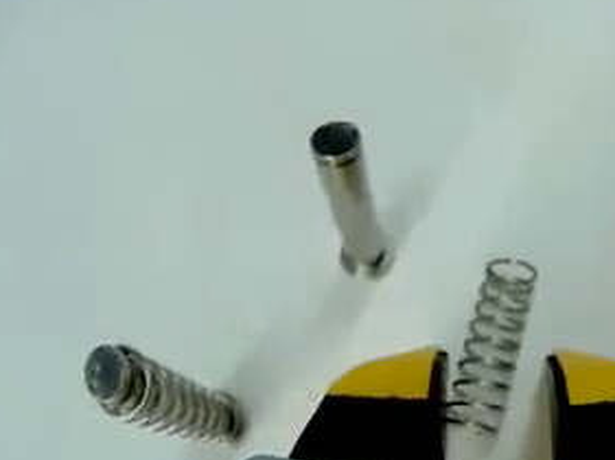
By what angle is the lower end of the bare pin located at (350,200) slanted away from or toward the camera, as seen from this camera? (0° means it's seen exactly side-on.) 59 degrees away.
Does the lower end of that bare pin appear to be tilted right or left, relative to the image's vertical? Right.
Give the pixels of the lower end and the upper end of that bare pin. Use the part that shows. (372,278) and (331,121)
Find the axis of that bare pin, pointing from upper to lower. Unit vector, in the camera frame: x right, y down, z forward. x=0.22, y=0.49, z=0.85
